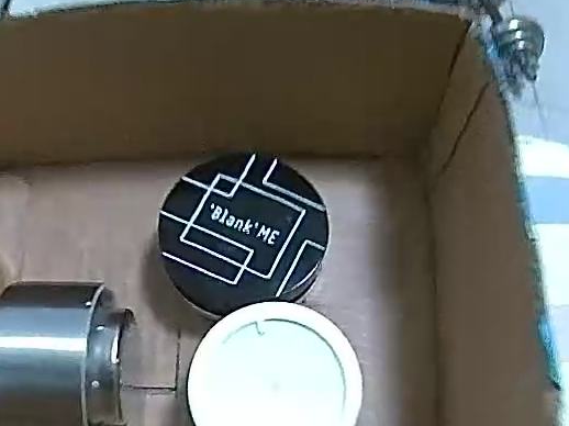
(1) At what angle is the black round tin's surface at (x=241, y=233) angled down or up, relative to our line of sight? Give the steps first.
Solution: Normal (right, down, forward): [0.02, -0.44, -0.90]
Result: 25 degrees up
